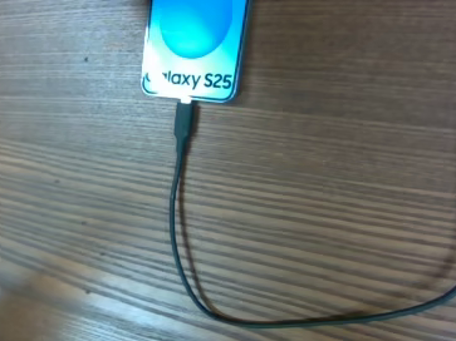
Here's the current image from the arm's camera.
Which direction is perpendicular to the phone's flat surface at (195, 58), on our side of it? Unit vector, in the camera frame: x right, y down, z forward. [-0.30, 0.04, -0.95]
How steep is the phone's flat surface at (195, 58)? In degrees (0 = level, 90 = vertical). 1°
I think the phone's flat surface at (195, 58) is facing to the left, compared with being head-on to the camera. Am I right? yes
